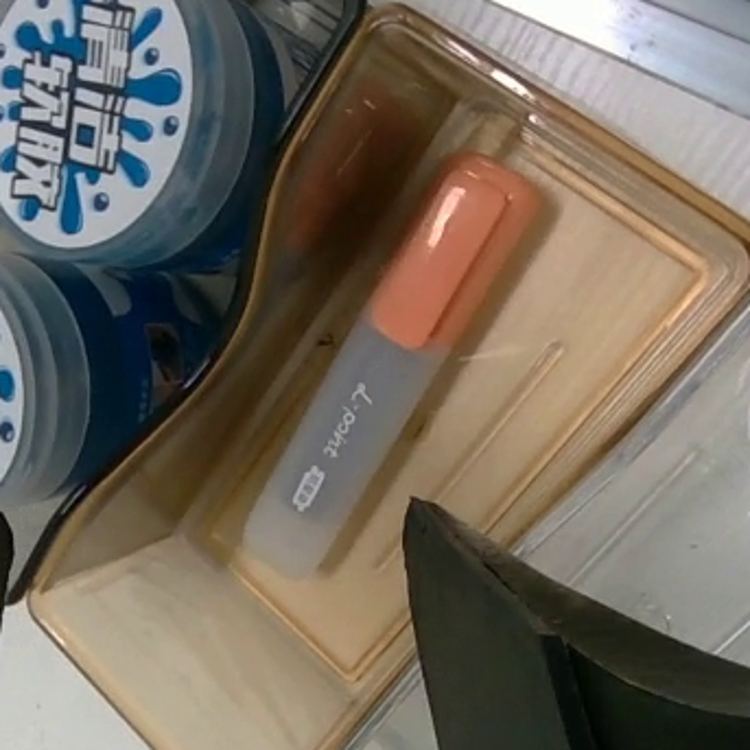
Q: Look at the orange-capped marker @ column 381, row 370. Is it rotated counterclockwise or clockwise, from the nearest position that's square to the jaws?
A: clockwise
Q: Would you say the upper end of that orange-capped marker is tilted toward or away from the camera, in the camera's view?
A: toward
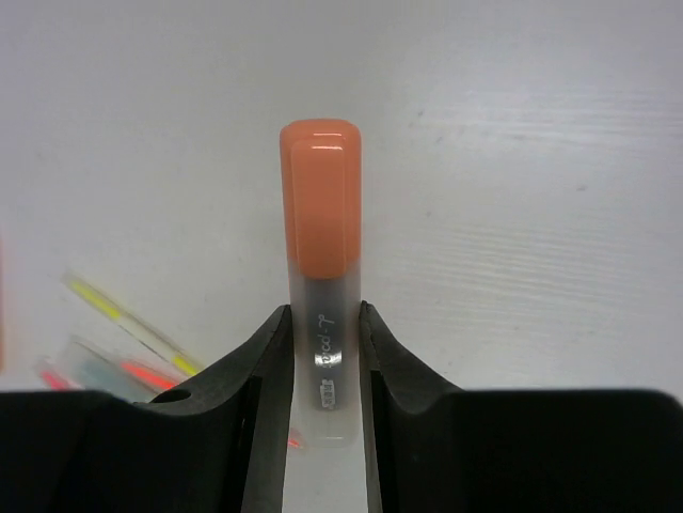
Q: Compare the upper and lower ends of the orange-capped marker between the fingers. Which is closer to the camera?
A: upper
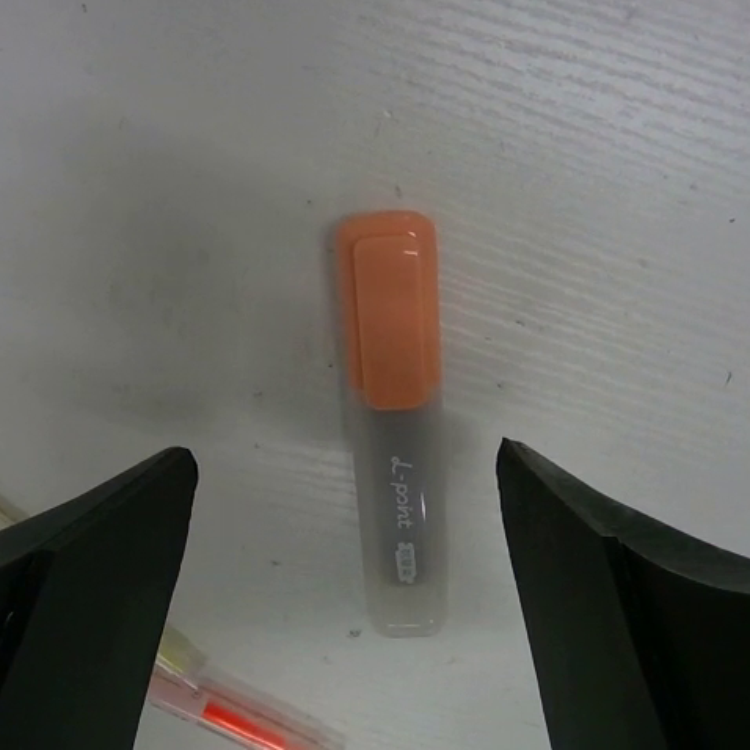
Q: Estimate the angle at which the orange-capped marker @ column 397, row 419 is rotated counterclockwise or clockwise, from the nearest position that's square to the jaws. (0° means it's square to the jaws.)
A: counterclockwise by 4 degrees
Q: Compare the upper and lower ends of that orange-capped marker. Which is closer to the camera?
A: upper
